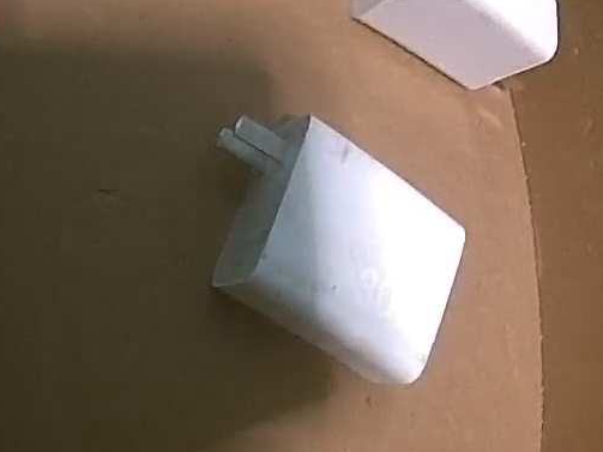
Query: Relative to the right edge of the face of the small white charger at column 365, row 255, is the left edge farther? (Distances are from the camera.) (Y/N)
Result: N
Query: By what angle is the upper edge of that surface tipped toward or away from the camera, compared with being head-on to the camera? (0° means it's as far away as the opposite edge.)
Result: away by 7°
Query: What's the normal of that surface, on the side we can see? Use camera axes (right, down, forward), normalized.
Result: (0.48, -0.15, -0.87)
